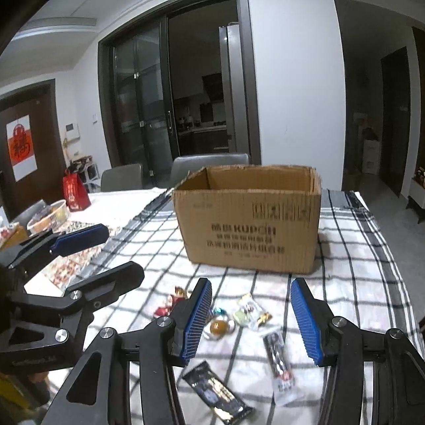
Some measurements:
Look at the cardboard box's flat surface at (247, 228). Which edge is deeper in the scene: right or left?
left
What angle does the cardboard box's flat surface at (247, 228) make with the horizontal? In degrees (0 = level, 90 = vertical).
89°
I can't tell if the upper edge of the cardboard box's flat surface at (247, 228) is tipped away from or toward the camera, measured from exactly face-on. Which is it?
toward
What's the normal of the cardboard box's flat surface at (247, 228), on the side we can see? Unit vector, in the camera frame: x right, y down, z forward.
x=-0.38, y=0.48, z=-0.79
